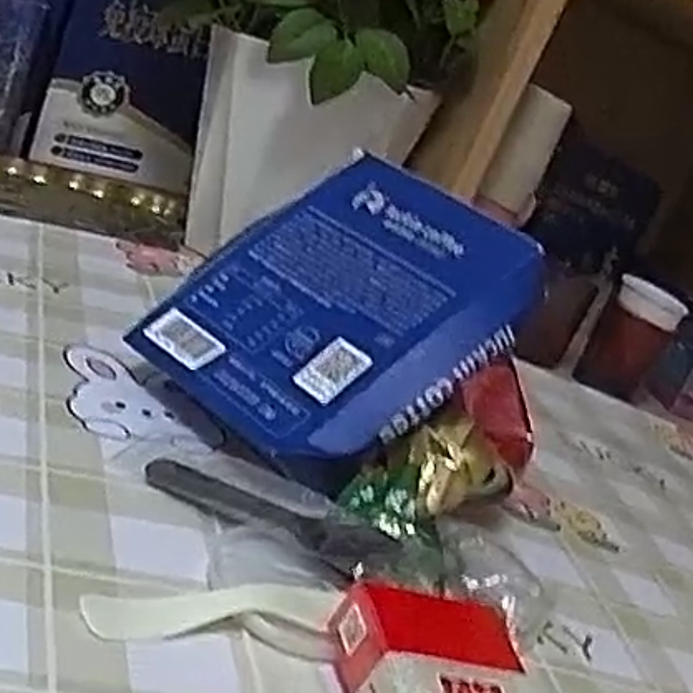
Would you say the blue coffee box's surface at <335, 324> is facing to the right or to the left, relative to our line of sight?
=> Left
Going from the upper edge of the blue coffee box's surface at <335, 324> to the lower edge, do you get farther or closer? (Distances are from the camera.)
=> Closer
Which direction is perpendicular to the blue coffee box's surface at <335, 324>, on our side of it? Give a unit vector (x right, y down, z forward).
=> (-0.24, -0.62, -0.75)
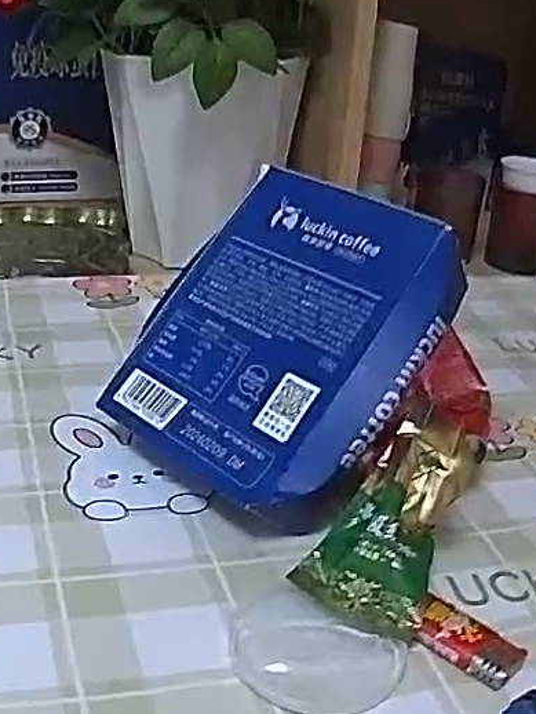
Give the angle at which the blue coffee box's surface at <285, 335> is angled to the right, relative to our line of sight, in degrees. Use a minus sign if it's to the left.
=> -29
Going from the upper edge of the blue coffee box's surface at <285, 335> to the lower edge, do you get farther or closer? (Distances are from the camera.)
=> Closer
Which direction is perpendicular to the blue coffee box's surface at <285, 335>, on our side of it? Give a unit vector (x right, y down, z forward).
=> (-0.45, -0.44, -0.77)
